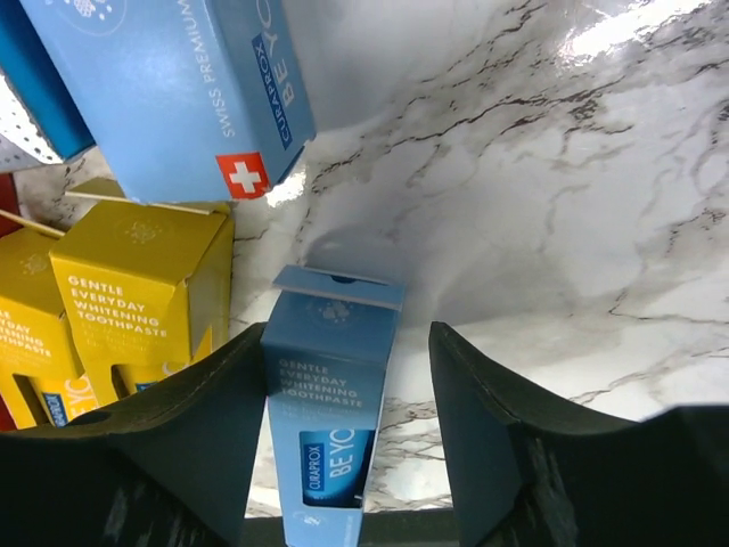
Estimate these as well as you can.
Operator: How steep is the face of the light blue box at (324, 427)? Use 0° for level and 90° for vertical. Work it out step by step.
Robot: Normal (right, down, forward): x=-0.12, y=0.63, z=-0.76
Up: x=-0.17, y=0.63, z=-0.76
Result: 3 degrees
